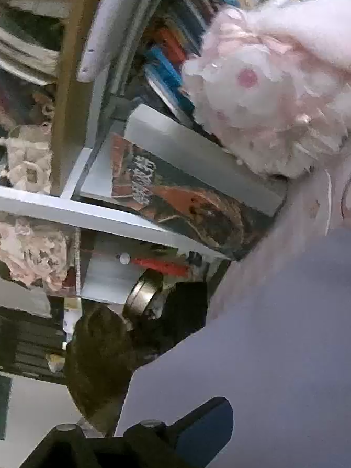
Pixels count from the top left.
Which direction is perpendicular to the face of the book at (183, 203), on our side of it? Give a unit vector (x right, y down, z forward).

x=-0.44, y=0.81, z=-0.38

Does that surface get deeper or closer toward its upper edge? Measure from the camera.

Closer.

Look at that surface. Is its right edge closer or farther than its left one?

Closer.

